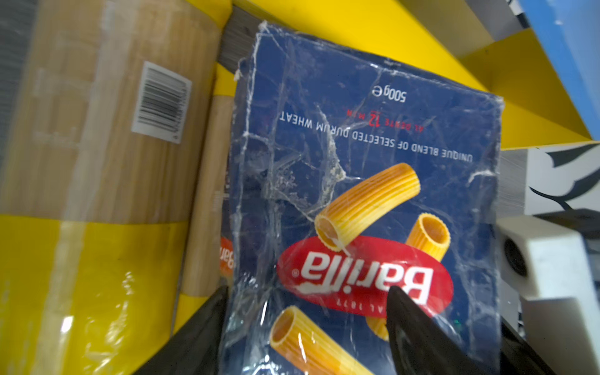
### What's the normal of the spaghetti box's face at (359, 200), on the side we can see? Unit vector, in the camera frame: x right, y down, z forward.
[0.17, -0.03, -0.98]

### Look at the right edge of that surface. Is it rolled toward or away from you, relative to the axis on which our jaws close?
Away from me.

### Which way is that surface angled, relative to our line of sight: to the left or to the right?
To the right.

